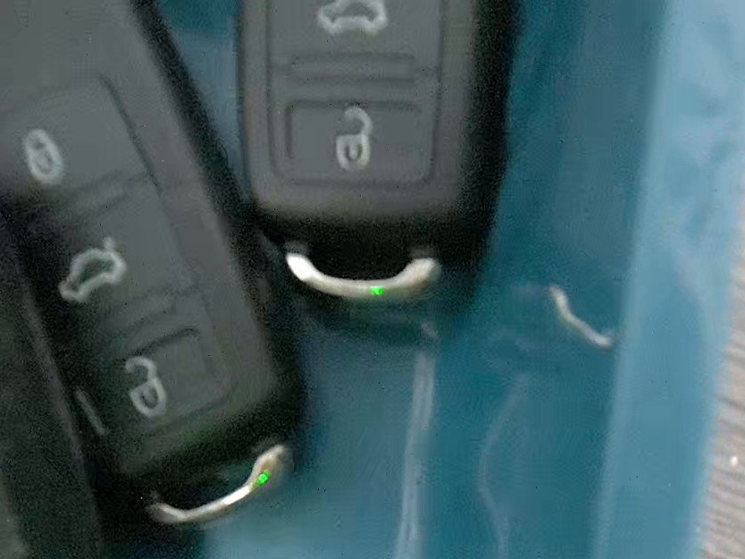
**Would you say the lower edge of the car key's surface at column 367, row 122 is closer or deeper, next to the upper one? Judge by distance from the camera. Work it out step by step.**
Normal (right, down, forward): [-0.17, -0.33, -0.93]
Result: Closer.

